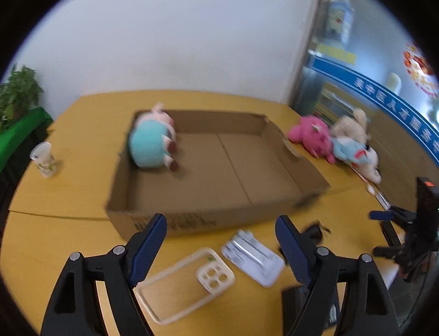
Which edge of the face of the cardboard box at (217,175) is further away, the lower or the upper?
the upper edge
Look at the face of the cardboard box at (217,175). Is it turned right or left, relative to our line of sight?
right
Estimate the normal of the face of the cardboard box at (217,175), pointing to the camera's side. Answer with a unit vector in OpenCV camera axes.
[0.20, -0.74, -0.64]
